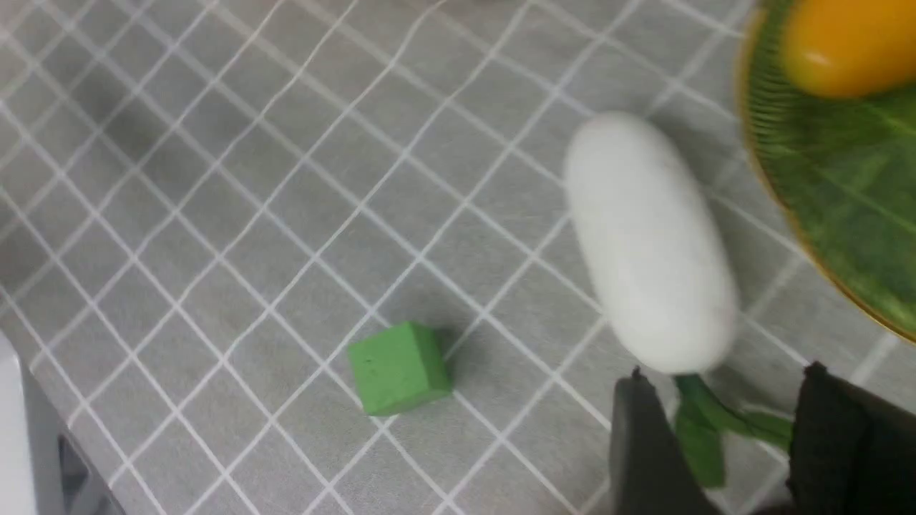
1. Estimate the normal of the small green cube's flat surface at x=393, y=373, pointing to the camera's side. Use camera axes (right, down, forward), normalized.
x=-0.31, y=-0.28, z=-0.91
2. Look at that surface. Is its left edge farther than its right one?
Yes
